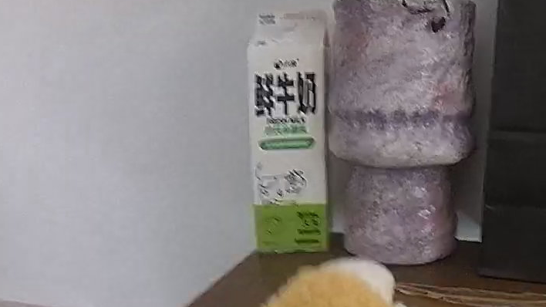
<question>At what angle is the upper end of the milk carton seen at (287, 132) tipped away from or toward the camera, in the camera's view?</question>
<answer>Toward by 7°</answer>
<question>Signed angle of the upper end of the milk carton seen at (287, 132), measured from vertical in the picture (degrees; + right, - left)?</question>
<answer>-1</answer>
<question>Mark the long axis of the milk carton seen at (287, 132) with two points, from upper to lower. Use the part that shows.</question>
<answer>(288, 13) and (291, 252)</answer>
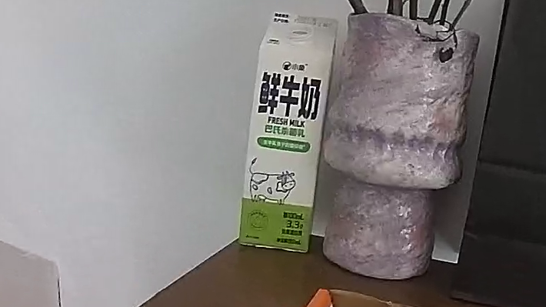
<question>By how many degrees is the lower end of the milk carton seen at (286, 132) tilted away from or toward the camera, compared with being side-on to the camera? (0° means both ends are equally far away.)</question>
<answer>Away by 7°</answer>
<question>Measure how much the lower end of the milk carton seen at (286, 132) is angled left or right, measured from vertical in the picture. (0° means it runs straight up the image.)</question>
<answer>Left by 7°</answer>
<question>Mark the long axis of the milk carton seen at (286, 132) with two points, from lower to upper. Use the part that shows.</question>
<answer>(275, 250) and (302, 14)</answer>
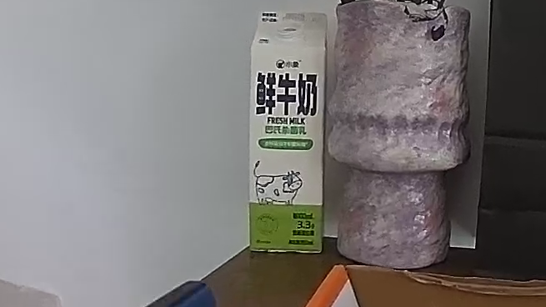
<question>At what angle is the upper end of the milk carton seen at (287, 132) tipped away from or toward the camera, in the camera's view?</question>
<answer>Toward by 5°</answer>
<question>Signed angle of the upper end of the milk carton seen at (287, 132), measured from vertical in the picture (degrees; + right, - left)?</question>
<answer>1</answer>
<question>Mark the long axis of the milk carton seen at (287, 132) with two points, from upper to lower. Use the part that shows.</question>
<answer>(292, 12) and (286, 252)</answer>
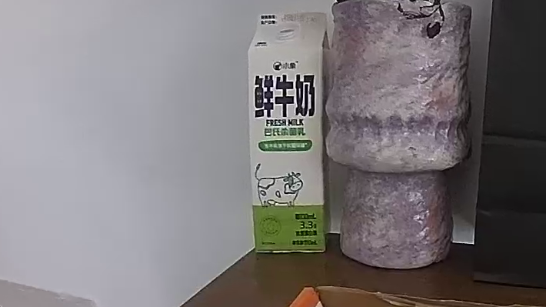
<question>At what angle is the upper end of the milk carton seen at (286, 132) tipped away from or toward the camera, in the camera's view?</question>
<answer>Toward by 7°</answer>
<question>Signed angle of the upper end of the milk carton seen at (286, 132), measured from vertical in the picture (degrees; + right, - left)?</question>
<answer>-2</answer>
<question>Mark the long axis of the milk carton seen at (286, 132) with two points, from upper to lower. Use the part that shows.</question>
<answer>(286, 13) and (293, 252)</answer>
